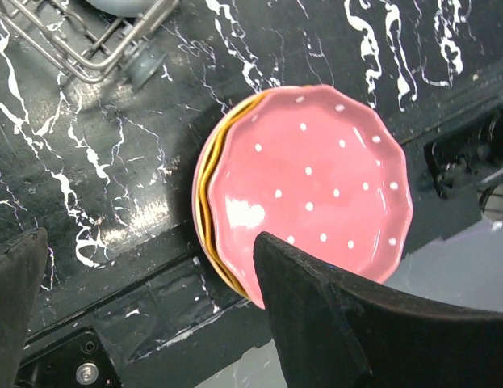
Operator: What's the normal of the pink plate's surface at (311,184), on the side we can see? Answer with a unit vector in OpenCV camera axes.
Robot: [0.48, -0.02, -0.88]
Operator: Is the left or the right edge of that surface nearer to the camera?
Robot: left
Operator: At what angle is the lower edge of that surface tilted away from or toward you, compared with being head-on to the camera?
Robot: toward by 3°
